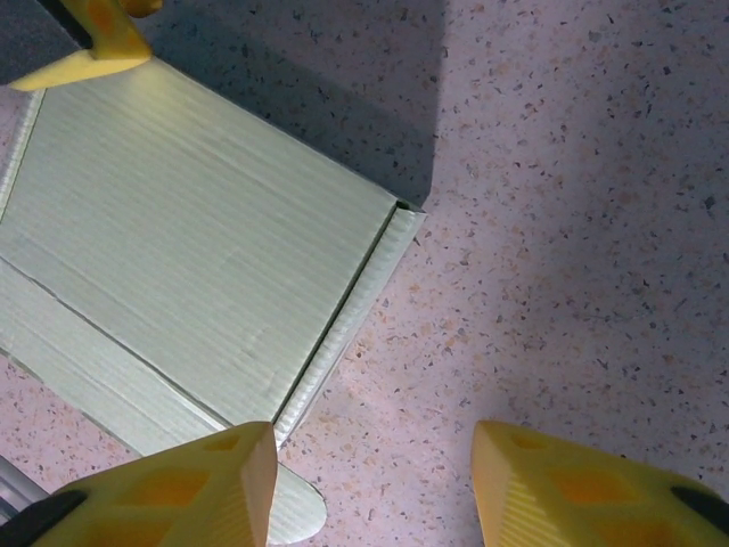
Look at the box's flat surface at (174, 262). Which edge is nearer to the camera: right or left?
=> the right edge
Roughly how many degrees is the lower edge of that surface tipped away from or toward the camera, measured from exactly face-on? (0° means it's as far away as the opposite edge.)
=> 6 deg away from the camera
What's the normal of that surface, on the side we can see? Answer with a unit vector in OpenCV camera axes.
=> (-0.24, 0.11, -0.96)
